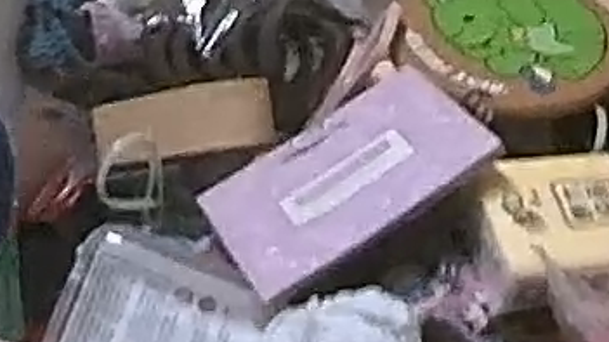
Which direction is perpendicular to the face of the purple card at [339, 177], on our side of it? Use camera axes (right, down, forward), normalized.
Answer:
[-0.39, -0.68, -0.62]
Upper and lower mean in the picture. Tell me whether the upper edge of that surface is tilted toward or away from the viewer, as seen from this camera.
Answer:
Away from the viewer.
